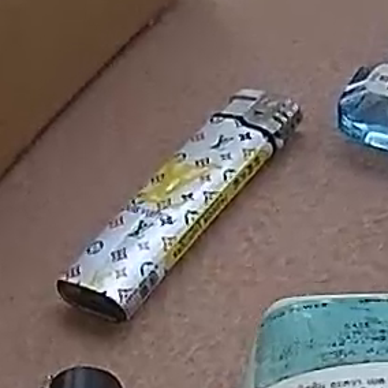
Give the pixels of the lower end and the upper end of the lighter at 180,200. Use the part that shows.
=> 80,315 and 285,91
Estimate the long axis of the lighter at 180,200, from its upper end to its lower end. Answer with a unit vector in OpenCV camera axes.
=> [-0.56, 0.63, -0.54]
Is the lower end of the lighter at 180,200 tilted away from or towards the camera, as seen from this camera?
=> towards
